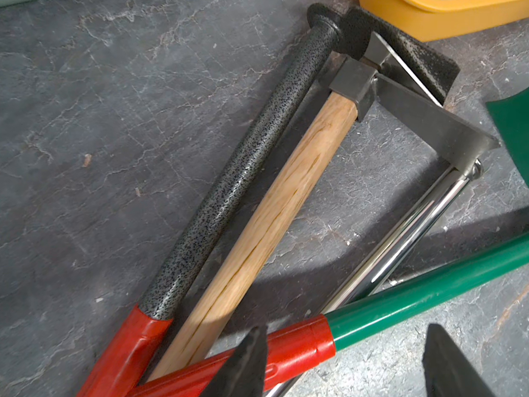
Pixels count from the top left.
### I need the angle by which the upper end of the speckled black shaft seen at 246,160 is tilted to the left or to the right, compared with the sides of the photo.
32 degrees to the right

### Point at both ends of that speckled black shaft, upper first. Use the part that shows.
333,21 and 150,316

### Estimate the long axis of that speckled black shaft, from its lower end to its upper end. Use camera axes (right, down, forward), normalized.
[0.52, -0.86, 0.05]

